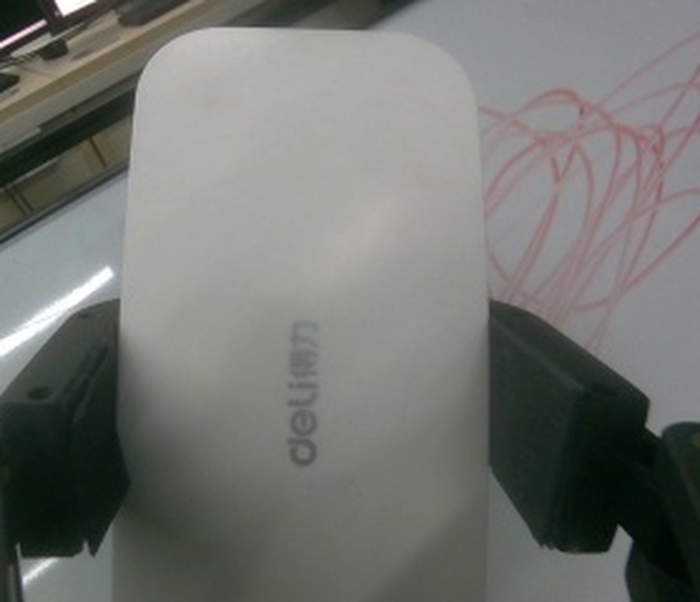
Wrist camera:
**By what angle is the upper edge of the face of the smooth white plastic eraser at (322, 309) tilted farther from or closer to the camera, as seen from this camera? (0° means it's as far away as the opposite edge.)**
5° farther

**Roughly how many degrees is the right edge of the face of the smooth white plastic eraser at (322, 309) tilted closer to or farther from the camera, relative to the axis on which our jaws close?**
1° closer

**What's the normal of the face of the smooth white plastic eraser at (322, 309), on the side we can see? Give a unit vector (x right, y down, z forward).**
(0.18, -0.10, -0.98)

